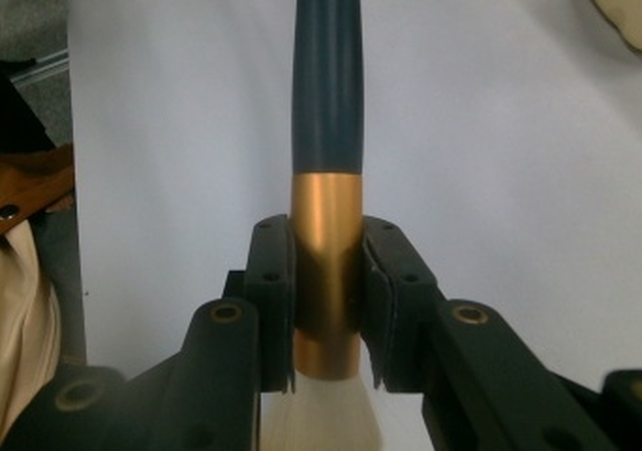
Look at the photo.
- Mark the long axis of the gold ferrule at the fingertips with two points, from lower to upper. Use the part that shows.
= 327,378 and 327,173
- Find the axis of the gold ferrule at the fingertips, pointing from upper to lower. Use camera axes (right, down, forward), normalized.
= [0.00, 0.98, 0.21]
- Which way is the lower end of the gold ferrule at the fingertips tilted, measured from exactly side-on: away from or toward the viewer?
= Away
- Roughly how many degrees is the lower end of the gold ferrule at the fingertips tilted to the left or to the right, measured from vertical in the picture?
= 0°
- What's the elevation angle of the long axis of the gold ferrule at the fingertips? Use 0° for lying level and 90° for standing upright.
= 34°
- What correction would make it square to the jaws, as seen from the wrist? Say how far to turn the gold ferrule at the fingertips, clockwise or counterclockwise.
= Turn it 2° CW
